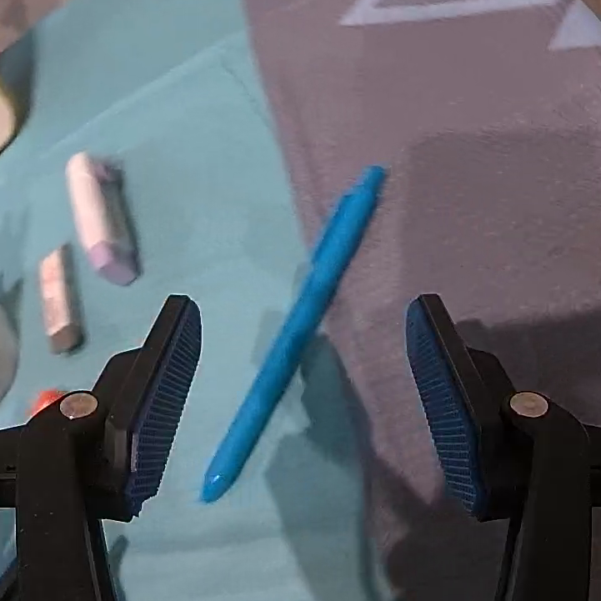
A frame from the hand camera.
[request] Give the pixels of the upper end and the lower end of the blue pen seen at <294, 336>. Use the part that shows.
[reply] <376, 164> and <206, 504>
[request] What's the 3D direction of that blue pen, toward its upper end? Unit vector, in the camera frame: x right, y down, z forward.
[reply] (0.44, -0.90, 0.06)
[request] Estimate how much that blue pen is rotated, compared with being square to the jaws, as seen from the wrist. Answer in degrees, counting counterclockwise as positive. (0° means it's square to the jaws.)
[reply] -30
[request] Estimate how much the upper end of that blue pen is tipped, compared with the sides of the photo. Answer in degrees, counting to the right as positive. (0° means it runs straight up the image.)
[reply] 27
